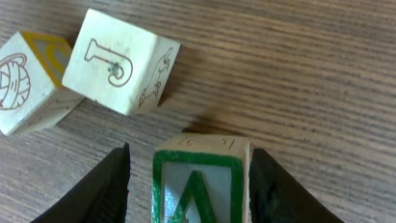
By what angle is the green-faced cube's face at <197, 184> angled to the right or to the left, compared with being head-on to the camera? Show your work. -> Normal (right, down, forward): [-0.17, 0.12, -0.98]
Result: left by 11 degrees
